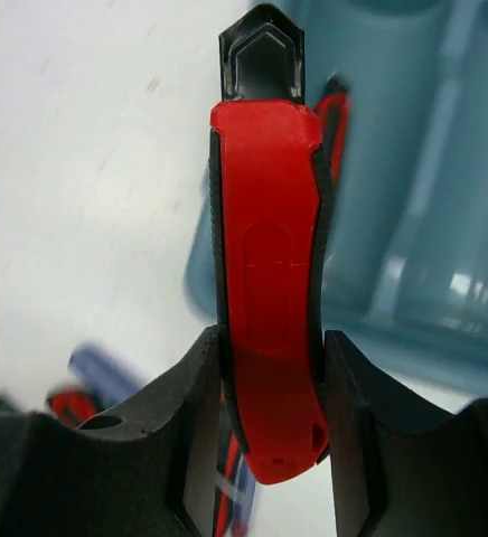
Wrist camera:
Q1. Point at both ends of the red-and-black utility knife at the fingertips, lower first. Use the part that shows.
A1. x=271, y=483 and x=266, y=4

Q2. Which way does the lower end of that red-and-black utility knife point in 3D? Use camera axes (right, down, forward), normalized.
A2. x=0.03, y=0.89, z=0.45

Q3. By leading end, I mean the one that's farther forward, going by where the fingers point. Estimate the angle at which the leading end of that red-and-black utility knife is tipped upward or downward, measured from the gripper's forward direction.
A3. up by 69°

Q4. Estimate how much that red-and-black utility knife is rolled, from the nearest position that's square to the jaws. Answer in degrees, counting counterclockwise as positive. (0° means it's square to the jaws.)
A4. 0

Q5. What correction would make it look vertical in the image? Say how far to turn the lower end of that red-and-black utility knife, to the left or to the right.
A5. turn it left by 1°

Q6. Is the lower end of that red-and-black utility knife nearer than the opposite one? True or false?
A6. false

